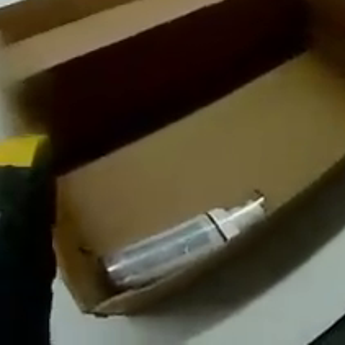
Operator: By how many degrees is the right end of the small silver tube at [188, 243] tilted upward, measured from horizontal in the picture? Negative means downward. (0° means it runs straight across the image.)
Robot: 24
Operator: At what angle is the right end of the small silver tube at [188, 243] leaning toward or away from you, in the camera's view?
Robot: away by 6 deg
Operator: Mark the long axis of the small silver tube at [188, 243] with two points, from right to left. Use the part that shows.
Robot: [266, 202] and [107, 274]
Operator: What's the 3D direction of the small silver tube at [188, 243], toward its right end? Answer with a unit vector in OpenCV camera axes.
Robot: [0.90, -0.41, 0.16]
